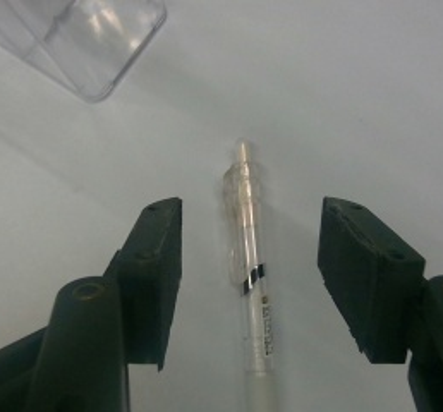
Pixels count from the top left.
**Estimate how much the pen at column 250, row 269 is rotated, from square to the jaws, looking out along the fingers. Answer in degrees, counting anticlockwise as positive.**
7

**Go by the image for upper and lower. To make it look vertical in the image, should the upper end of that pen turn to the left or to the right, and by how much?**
turn it right by 6 degrees

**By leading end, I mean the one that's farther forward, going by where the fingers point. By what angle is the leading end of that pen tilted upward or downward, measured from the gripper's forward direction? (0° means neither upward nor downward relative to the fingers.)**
up by 63 degrees

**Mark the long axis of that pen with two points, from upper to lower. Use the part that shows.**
column 236, row 142 and column 265, row 411

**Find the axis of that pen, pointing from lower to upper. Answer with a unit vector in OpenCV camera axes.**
(-0.10, -0.98, 0.15)

